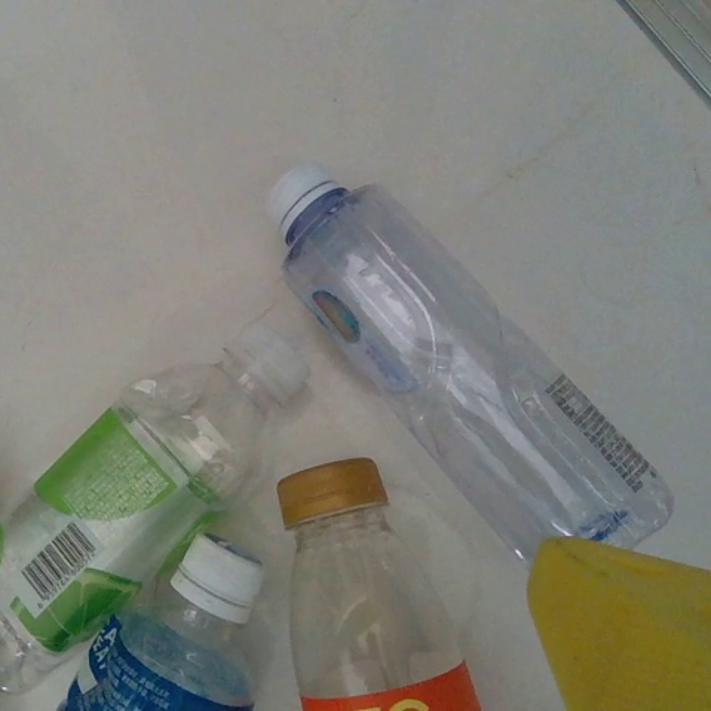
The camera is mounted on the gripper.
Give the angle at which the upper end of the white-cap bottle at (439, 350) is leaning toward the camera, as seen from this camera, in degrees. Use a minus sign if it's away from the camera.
-7
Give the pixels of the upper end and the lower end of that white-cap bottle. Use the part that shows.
(283, 177) and (622, 555)
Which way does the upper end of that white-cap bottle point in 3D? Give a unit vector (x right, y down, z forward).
x=-0.62, y=-0.76, z=0.19
